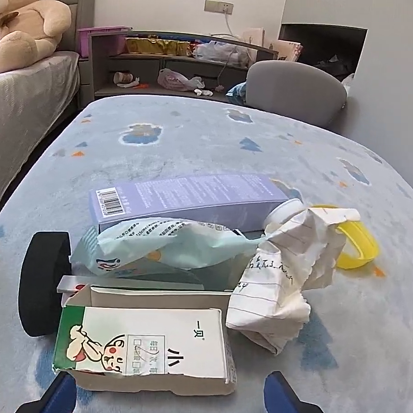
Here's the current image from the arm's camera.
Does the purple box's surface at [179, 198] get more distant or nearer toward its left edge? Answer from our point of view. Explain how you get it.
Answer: Normal (right, down, forward): x=0.17, y=-0.81, z=-0.57
Result: Nearer.
